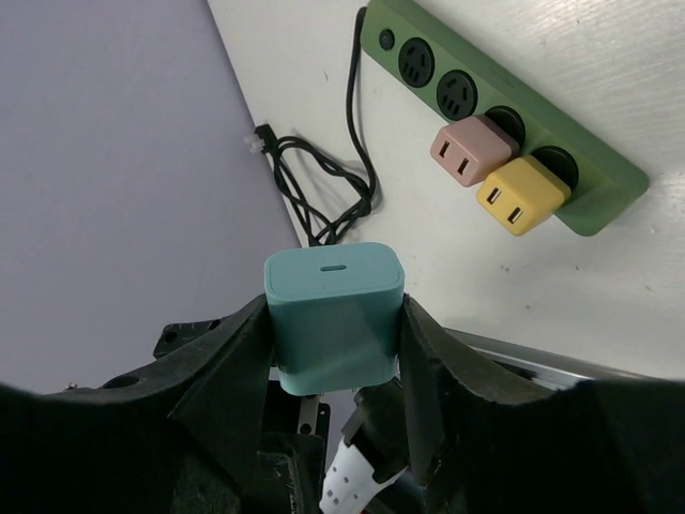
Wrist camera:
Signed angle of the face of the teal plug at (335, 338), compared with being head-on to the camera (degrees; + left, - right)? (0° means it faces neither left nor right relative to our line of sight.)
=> -9
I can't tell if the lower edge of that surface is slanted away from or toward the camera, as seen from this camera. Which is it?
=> Away
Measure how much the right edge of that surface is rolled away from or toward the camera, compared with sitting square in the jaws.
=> Away by 9°
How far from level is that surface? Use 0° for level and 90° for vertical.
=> 59°
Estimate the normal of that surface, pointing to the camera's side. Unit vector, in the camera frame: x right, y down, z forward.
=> x=0.13, y=0.52, z=-0.84
